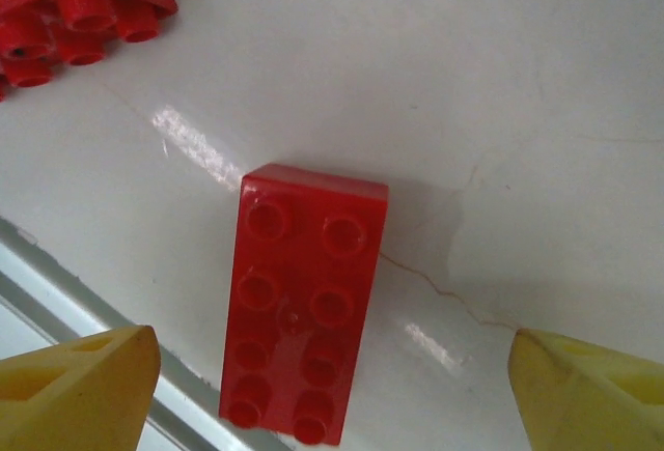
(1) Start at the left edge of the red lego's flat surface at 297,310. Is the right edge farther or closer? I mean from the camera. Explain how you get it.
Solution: Normal (right, down, forward): (-0.12, 0.26, -0.96)
Result: Closer.
